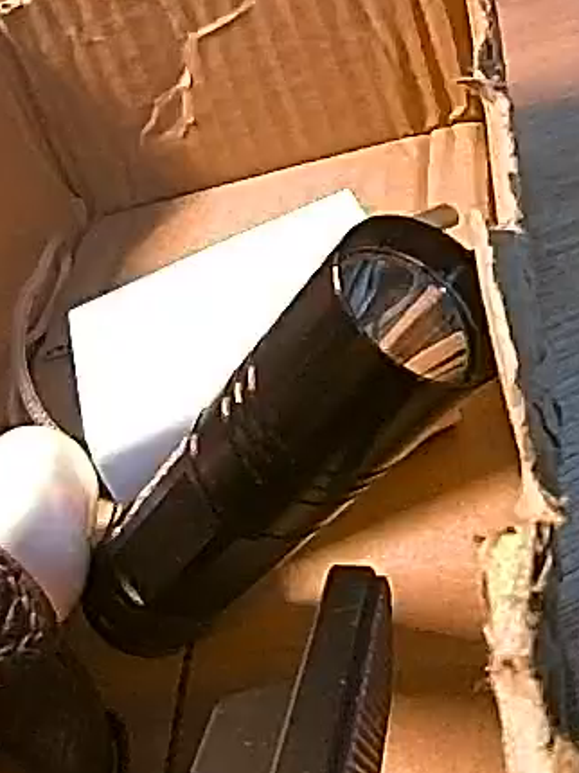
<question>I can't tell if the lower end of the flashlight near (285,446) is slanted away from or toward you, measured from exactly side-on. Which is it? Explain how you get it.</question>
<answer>Ends: lower (104,640); upper (468,253)
Axis, upper to lower (right, down, forward): x=-0.48, y=0.54, z=0.70
Result: away from me</answer>
